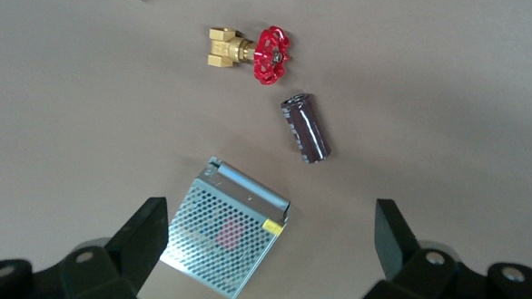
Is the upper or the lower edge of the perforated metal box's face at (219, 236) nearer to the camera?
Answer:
Upper.
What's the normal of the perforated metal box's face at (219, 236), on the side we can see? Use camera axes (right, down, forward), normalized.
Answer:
x=-0.20, y=0.42, z=-0.89
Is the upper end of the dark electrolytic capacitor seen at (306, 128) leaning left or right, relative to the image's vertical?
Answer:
Left.
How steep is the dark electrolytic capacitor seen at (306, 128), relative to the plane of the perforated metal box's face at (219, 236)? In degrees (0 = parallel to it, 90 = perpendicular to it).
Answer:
5°.
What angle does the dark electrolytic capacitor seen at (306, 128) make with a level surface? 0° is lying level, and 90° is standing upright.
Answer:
5°.
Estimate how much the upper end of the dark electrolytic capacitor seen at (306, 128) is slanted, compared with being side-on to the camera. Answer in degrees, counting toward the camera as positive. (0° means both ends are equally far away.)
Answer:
13
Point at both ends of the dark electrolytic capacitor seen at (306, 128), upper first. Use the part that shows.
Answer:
(294, 96) and (318, 161)
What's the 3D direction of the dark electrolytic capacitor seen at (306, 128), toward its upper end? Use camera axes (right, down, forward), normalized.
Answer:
x=-0.36, y=-0.90, z=-0.24
